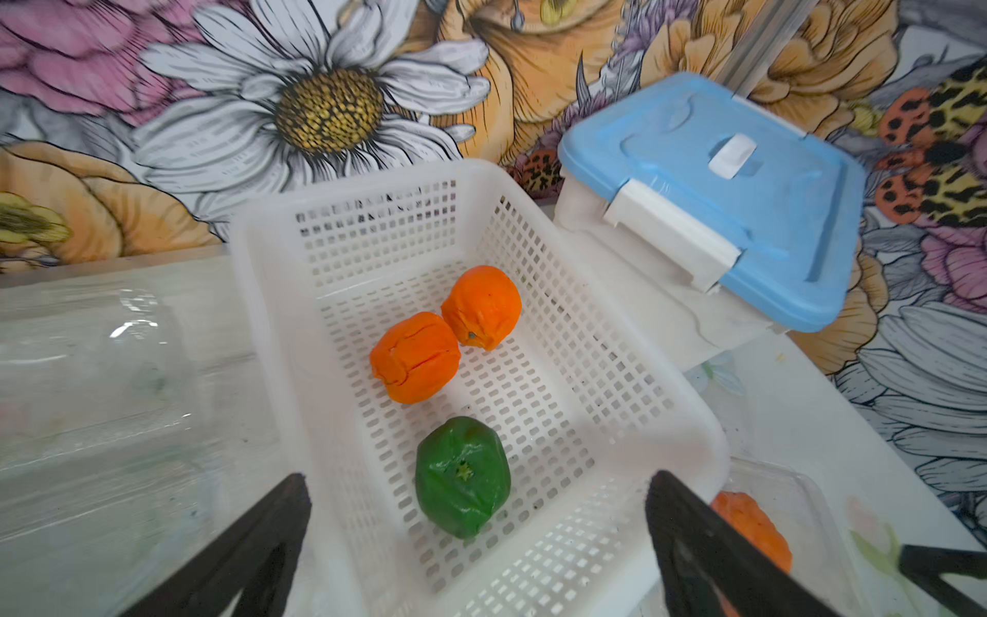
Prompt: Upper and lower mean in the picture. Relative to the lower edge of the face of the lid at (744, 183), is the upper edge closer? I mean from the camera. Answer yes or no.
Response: no

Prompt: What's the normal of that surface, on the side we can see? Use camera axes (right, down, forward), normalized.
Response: [0.21, -0.57, -0.80]

